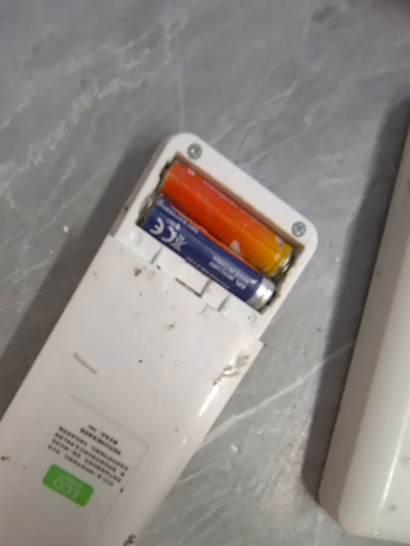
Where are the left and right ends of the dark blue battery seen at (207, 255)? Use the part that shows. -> (147, 211) and (269, 300)
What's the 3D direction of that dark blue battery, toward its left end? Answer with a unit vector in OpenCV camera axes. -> x=-0.81, y=-0.55, z=-0.21
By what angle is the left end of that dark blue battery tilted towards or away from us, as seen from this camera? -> 11 degrees towards
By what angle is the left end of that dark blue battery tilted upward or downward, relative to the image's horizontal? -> 36 degrees up
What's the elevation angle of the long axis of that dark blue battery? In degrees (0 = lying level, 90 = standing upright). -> 2 degrees
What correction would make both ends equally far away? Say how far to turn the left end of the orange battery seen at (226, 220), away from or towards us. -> turn it 7 degrees away from us
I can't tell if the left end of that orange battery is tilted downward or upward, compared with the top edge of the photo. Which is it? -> up
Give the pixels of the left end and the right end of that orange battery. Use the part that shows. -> (167, 171) and (285, 269)
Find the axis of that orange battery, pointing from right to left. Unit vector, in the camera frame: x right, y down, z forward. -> x=-0.79, y=-0.60, z=-0.15
